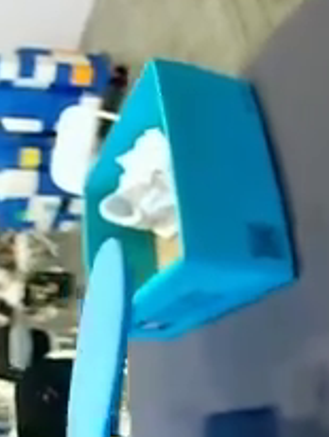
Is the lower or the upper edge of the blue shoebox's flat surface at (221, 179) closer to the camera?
lower

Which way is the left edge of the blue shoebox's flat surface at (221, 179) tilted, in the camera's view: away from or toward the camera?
toward

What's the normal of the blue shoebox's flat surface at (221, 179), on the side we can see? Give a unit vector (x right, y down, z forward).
[0.40, -0.44, -0.80]

